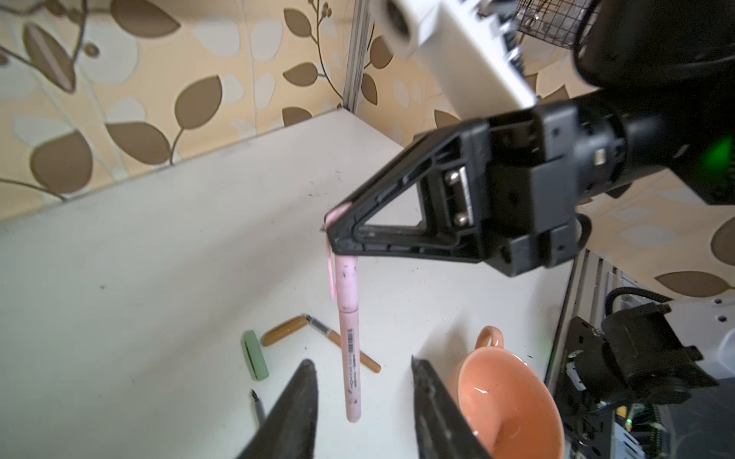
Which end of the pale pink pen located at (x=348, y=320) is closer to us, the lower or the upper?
The upper end
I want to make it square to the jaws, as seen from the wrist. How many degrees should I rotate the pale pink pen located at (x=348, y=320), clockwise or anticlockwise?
Turn it 2 degrees clockwise
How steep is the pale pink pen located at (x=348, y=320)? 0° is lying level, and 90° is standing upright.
58 degrees
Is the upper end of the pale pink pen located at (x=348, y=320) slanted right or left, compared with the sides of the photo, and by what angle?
3 degrees left
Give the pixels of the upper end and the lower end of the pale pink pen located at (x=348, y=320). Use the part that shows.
(x=343, y=237) and (x=354, y=422)
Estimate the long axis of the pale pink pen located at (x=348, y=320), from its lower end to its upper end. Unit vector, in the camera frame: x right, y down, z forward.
[-0.03, -0.95, -0.32]
